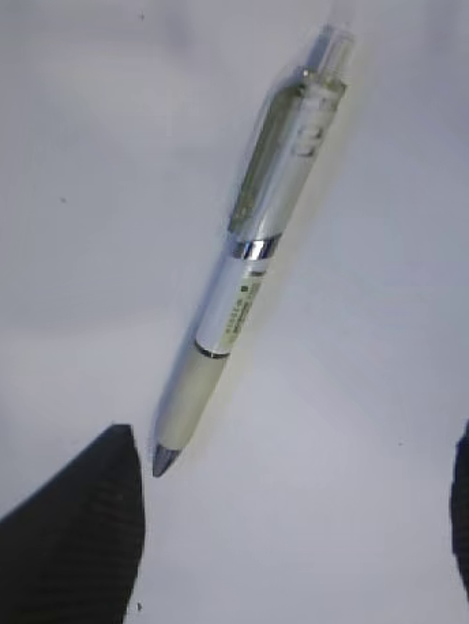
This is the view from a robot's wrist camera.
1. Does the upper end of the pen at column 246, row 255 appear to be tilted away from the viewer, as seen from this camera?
No.
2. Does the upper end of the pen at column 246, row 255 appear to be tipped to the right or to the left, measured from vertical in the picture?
Right.
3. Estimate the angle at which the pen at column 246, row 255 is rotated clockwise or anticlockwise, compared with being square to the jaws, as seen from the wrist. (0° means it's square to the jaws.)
Clockwise by 21°.
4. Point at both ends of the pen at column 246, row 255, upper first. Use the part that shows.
column 334, row 25 and column 159, row 477
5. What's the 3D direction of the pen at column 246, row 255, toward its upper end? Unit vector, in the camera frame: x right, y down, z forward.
[0.32, -0.82, -0.46]
